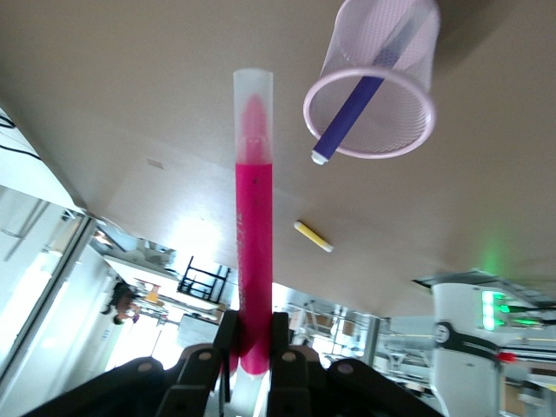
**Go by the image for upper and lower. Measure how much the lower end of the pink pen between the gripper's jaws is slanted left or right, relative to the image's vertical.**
Right by 1°

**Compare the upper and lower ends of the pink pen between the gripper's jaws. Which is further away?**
The lower end

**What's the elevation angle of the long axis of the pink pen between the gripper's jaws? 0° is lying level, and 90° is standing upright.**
50°

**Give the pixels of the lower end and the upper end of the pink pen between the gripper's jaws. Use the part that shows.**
257,374 and 251,68

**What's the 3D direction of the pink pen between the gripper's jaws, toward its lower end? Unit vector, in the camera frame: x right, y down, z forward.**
(0.00, 0.97, 0.22)

